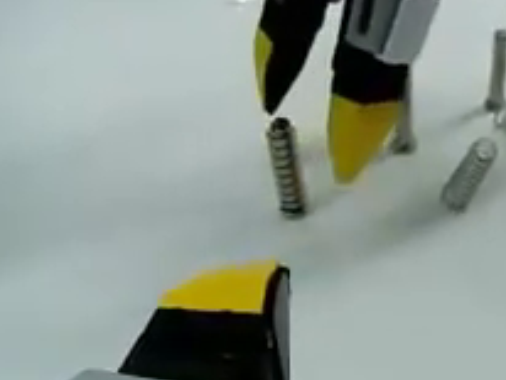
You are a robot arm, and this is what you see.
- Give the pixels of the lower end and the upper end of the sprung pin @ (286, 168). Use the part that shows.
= (296, 217) and (277, 118)
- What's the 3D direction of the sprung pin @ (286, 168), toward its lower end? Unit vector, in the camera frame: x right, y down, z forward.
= x=0.18, y=0.75, z=0.64
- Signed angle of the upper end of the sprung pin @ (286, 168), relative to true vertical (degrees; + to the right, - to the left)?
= 0
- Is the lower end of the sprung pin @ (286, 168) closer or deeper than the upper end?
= deeper
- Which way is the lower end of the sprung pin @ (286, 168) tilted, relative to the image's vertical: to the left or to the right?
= right
